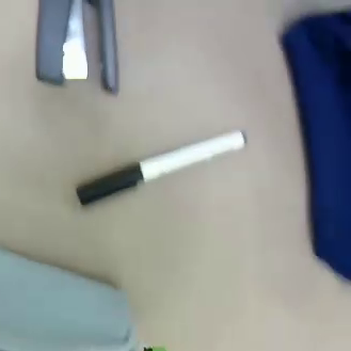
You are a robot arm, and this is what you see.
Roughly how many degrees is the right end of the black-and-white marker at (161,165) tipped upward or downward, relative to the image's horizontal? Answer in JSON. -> {"direction": "up", "degrees": 19}
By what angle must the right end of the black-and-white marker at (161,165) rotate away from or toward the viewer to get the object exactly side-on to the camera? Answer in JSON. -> {"turn": "toward", "degrees": 13}
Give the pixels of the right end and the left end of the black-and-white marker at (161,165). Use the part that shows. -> (244,137) and (77,195)
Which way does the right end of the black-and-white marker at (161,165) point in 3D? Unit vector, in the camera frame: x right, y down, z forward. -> [0.91, -0.33, 0.24]
